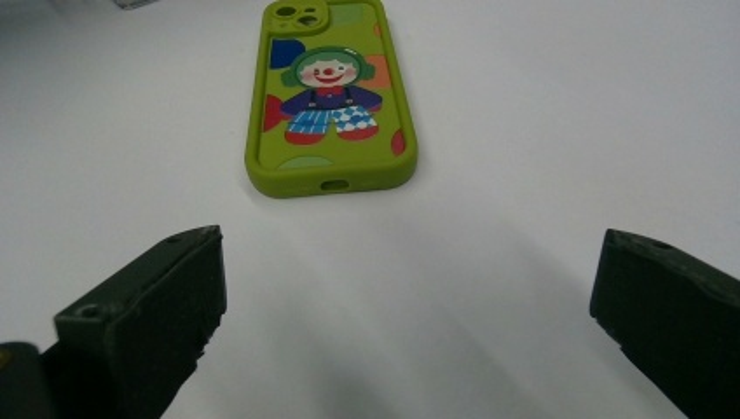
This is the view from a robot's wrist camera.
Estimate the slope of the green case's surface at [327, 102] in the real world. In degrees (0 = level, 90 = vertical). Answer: 0°
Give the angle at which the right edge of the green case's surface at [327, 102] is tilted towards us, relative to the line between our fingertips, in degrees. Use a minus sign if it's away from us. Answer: 2
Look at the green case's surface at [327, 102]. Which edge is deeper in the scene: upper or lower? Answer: upper
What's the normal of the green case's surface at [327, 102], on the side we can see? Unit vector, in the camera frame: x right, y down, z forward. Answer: x=-0.02, y=-0.58, z=-0.82
